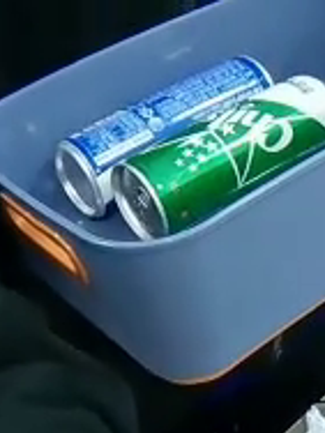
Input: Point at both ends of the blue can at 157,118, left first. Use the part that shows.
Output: 55,179 and 263,63
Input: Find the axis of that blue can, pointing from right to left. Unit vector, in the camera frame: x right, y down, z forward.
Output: [-0.75, 0.49, -0.44]
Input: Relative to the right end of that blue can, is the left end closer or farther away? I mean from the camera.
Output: Closer
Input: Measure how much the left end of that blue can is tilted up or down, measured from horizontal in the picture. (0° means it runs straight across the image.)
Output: Down by 29 degrees
